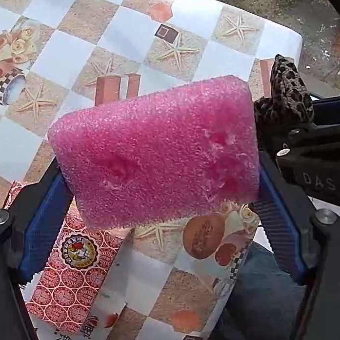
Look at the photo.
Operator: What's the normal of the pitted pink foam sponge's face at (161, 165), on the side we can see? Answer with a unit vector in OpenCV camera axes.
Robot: [0.02, 0.43, -0.90]
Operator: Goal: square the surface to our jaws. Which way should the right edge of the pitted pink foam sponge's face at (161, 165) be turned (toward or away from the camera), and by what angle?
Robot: turn it 1° away from the camera
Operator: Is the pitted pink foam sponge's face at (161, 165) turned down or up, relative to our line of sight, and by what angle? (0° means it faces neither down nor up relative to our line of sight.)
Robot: 25° down
